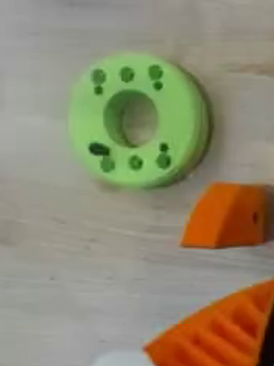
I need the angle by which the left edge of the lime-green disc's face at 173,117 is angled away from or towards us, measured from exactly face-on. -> Away by 26°
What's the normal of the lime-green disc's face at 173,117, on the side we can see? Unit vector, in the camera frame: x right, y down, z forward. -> x=-0.48, y=-0.06, z=-0.88
